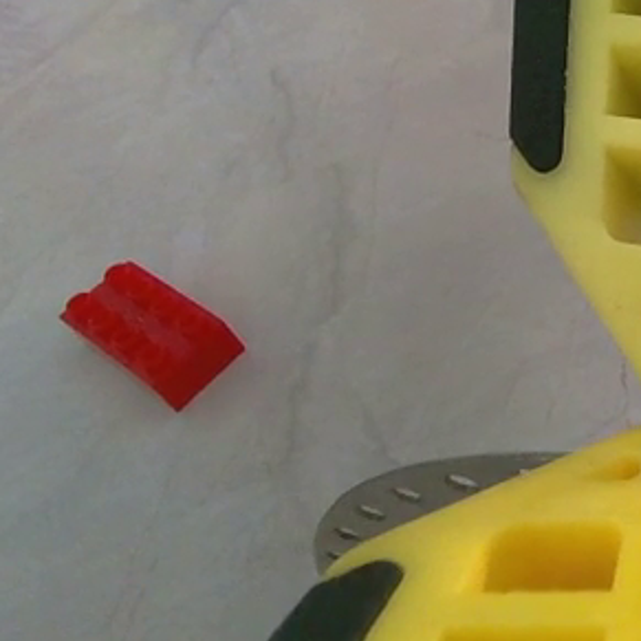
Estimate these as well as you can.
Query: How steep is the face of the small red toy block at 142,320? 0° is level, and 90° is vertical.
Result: 7°
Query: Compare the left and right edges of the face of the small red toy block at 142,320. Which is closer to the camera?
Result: The right edge
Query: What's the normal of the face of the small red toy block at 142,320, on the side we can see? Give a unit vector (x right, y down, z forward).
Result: (-0.32, -0.50, -0.80)
